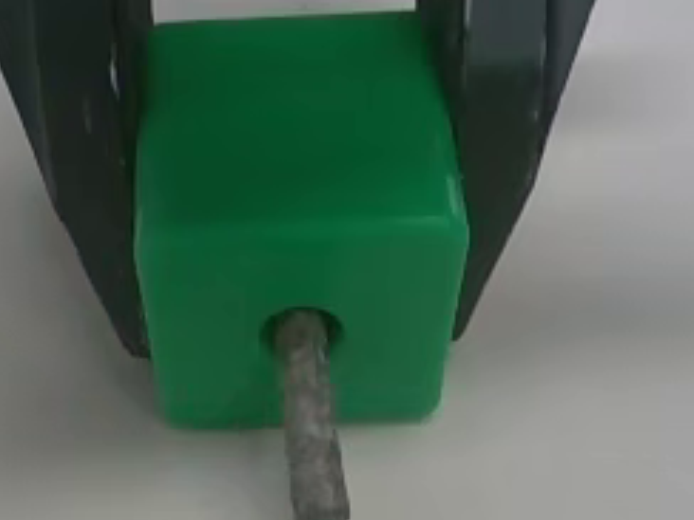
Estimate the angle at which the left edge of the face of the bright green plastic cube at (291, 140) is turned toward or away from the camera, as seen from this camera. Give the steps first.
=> Normal (right, down, forward): (0.05, -0.63, -0.77)
Result: toward by 1°
